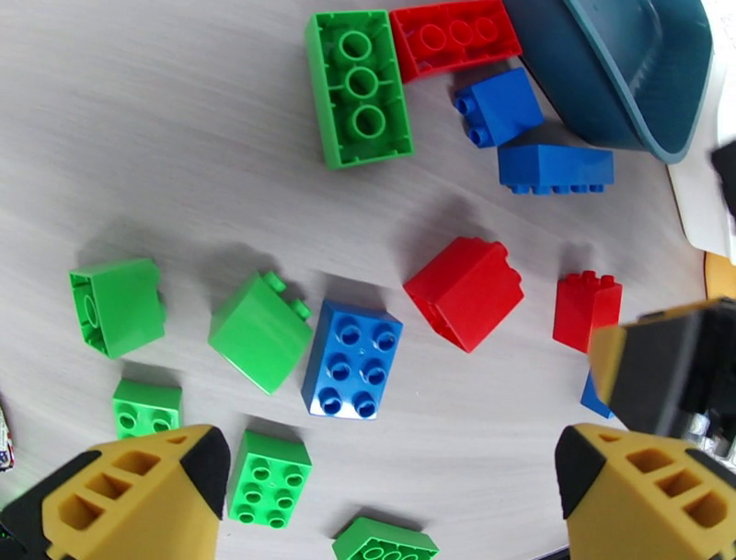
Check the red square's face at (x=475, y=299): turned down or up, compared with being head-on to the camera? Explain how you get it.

Normal (right, down, forward): [0.33, 0.18, -0.93]
Result: down

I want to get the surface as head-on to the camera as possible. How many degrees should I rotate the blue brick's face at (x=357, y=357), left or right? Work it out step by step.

Normal (right, down, forward): [0.33, 0.17, -0.93]
Result: turn it left by 19°

